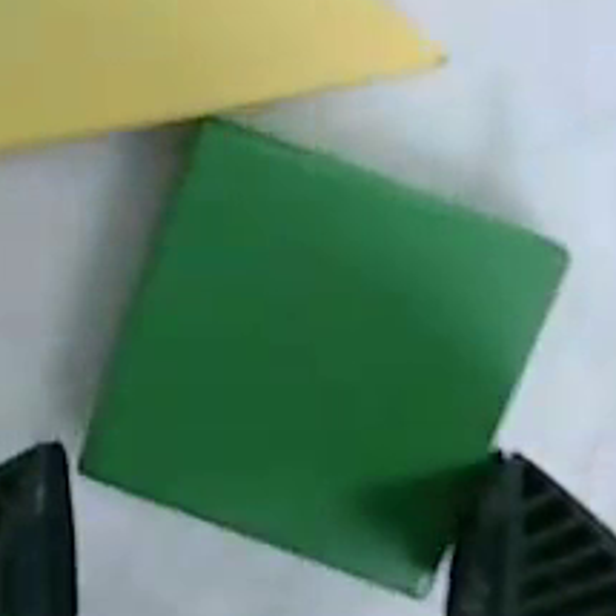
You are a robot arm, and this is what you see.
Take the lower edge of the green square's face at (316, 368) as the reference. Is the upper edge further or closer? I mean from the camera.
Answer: closer
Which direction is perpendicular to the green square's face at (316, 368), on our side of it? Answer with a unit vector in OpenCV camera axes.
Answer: [0.03, 0.22, -0.98]
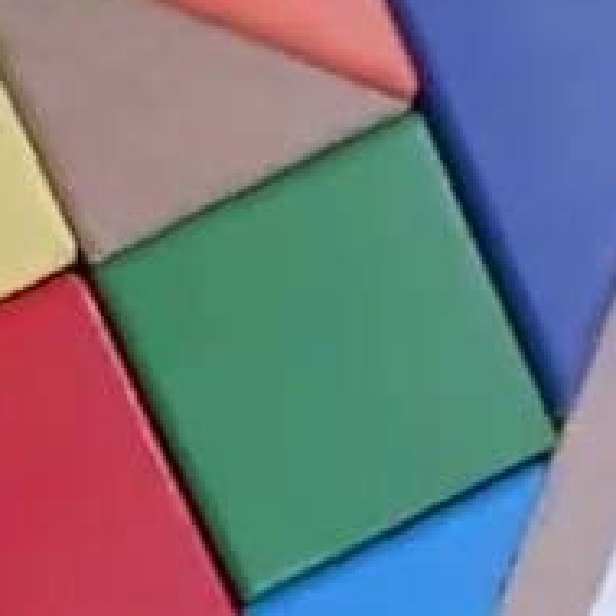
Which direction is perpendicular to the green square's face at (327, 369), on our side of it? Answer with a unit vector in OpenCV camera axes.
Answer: [0.25, -0.17, -0.95]
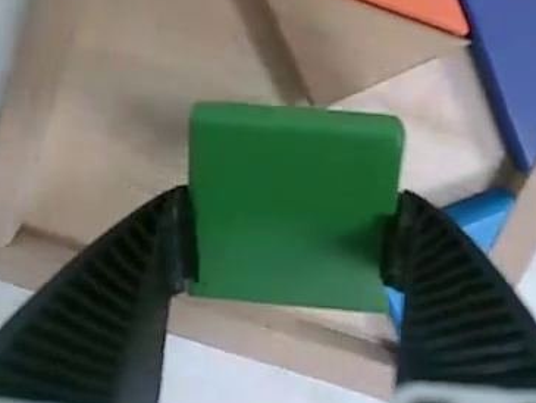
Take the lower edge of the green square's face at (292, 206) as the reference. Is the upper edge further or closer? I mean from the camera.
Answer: closer
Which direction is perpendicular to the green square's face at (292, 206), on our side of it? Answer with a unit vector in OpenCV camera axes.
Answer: [0.04, 0.47, -0.88]
